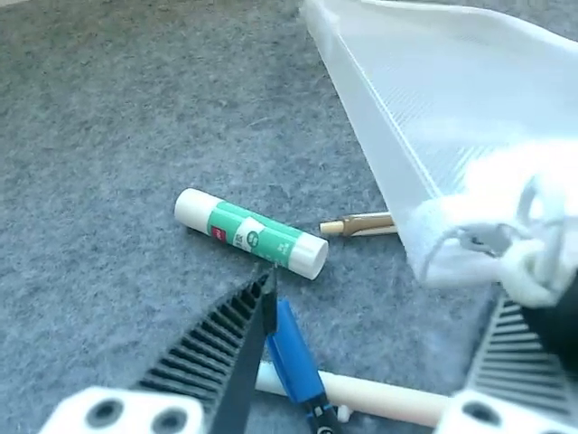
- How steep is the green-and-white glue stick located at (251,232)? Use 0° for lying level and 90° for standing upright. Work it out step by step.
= Ends: left (176,201); right (324,262)
Axis, right to left (right, down, forward): x=-0.87, y=-0.33, z=0.36
Up: x=-0.12, y=-0.52, z=-0.85
Result: 2 deg.
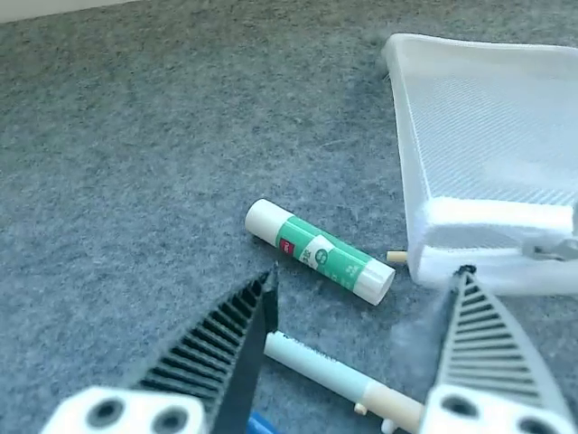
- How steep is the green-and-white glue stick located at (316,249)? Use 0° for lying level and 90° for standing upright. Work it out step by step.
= Ends: right (386,291); left (249,209)
Axis, left to right (right, down, forward): x=0.77, y=0.44, z=-0.47
Up: x=-0.11, y=-0.57, z=-0.82
Result: 3 deg.
